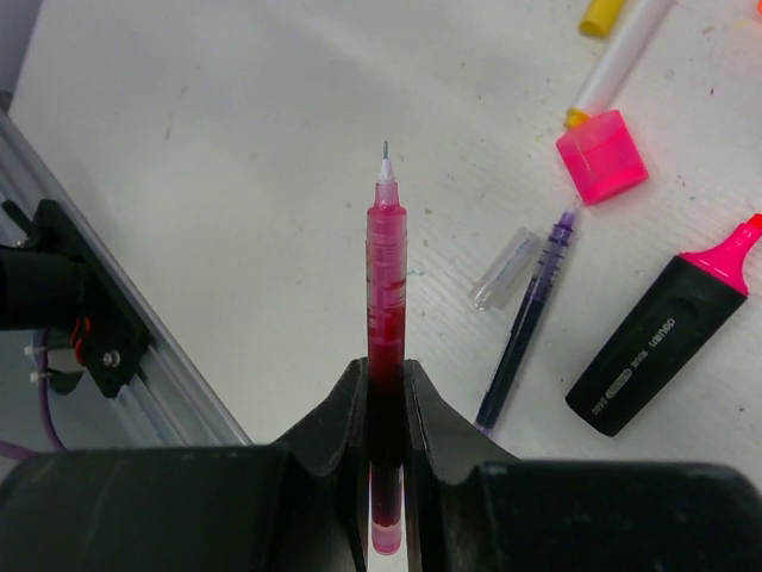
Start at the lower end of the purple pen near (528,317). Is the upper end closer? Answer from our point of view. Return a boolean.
true
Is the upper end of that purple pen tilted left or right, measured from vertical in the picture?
right
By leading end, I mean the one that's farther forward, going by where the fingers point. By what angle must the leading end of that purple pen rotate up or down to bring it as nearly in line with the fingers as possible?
turn it down by 52°
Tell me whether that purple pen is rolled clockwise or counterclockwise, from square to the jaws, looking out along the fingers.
clockwise
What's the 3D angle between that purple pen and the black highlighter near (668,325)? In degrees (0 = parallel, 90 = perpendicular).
14°
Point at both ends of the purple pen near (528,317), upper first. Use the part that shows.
(575,199) and (482,431)
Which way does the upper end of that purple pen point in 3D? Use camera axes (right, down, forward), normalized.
[0.31, -0.93, -0.19]
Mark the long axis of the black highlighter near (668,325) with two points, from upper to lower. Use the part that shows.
(761,214) and (586,421)
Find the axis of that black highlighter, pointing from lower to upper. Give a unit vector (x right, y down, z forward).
[0.49, -0.82, -0.31]
